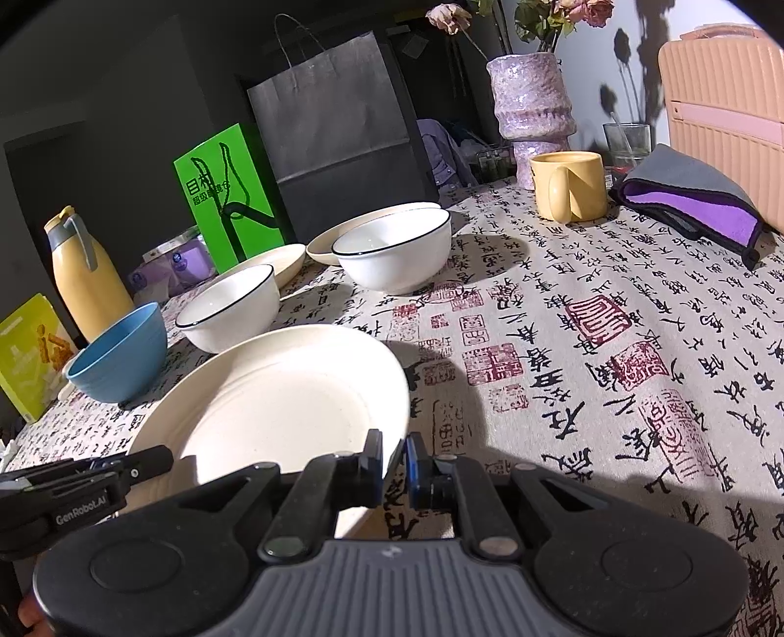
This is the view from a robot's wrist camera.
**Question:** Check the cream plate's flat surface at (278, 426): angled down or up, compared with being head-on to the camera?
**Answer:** Up

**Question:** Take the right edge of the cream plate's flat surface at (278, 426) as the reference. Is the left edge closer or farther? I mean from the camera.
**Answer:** Farther

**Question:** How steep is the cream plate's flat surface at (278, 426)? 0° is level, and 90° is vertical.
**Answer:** 8°

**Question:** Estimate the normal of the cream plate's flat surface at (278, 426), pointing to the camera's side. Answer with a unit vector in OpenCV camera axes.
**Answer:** (-0.26, -0.77, -0.58)

